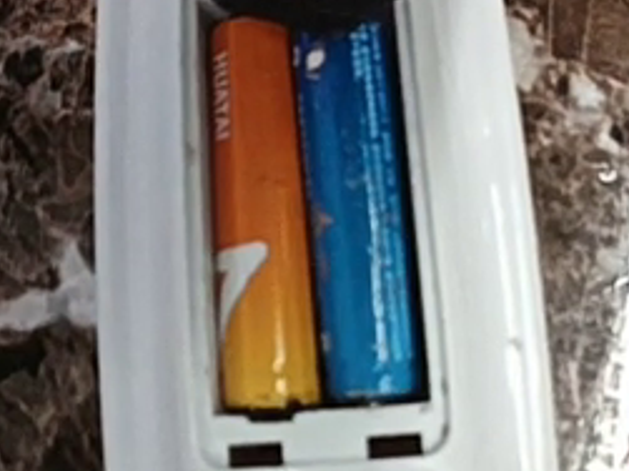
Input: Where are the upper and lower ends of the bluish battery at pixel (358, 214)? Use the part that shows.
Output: (337, 26) and (378, 402)
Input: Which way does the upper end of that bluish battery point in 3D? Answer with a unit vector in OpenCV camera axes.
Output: (-0.10, -0.97, 0.20)
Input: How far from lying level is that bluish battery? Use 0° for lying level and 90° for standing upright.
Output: 1°
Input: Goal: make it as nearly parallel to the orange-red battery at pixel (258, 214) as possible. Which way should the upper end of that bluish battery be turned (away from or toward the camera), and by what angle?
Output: Turn it 1° away from the camera
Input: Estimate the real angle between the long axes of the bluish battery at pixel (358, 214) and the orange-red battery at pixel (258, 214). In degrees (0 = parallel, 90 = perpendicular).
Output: 1°
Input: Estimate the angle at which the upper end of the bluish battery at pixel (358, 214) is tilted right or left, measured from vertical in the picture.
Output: 6° left
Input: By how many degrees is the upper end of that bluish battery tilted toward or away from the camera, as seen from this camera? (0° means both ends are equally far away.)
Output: 13° away
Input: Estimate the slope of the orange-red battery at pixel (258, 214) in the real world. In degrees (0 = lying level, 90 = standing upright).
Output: 1°
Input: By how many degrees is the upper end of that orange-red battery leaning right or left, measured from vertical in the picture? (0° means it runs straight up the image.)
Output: 5° left
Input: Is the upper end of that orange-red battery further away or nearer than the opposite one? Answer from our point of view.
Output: Further away
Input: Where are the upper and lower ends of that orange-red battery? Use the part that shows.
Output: (243, 18) and (276, 410)
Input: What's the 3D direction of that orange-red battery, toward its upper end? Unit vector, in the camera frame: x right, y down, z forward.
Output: (-0.10, -0.97, 0.21)
